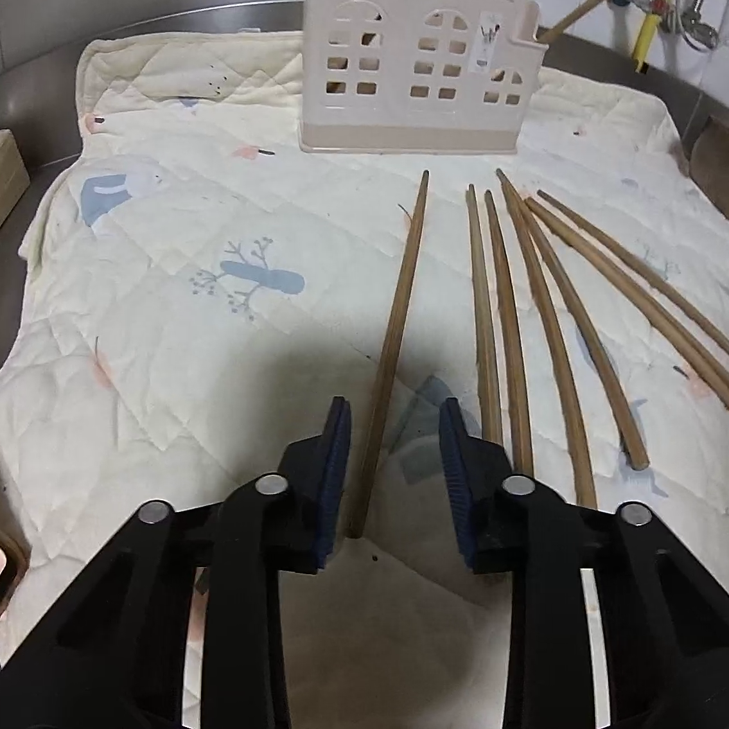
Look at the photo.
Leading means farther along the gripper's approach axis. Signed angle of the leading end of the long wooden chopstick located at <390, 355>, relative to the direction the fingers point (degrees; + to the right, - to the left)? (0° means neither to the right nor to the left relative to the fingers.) 11
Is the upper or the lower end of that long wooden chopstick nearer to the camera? The lower end.
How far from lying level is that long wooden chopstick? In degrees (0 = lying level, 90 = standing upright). 0 deg.
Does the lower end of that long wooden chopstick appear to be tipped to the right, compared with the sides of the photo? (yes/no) No.
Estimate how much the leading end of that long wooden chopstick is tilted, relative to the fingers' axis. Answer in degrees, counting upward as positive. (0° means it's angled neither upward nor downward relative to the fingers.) 33
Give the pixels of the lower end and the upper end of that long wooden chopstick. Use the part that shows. <354, 538> and <427, 170>
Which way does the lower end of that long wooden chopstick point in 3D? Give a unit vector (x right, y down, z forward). [-0.20, 0.82, -0.54]
